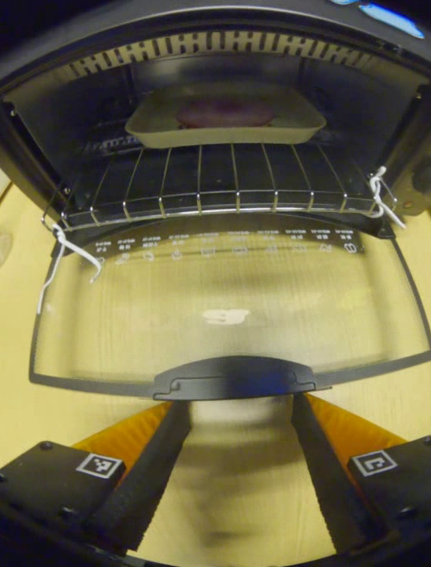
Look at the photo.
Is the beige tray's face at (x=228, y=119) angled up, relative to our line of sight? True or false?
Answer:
True.
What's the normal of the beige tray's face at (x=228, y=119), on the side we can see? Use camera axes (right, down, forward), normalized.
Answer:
x=-0.09, y=-0.22, z=-0.97
